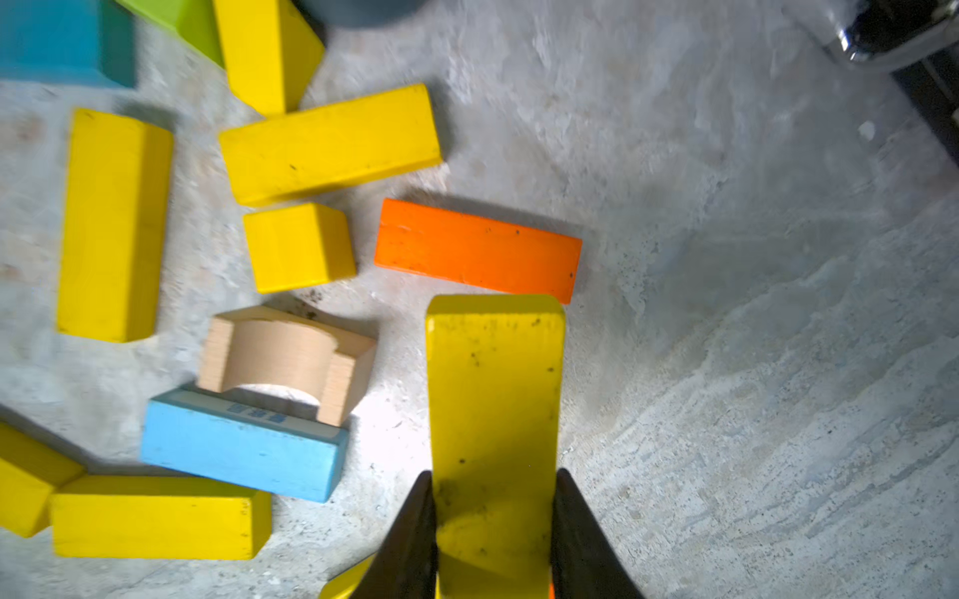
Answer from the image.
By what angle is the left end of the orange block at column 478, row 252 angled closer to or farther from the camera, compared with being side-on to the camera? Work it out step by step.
Ends: left column 378, row 229; right column 576, row 275
Axis, right to left (right, down, forward): x=-0.98, y=-0.21, z=-0.04
Result: closer by 1°
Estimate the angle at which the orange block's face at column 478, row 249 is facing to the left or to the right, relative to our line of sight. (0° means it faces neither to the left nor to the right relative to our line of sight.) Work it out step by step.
Normal (right, down, forward): x=0.02, y=0.11, z=-0.99
Result: right by 1°
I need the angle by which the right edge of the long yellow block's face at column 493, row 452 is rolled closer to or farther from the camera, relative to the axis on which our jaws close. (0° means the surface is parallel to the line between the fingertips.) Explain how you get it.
Normal (right, down, forward): x=0.00, y=0.22, z=-0.98
Line between the fingertips: x=1.00, y=0.01, z=-0.02
Result: farther by 1°
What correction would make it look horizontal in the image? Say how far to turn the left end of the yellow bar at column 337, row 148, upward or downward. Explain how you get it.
Ends: left column 225, row 179; right column 434, row 121
Result: turn it up by 15°
